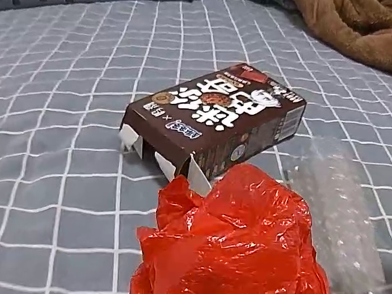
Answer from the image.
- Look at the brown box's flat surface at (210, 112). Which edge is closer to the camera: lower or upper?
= lower
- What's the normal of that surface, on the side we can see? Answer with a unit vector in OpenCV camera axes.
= x=0.06, y=-0.76, z=-0.65
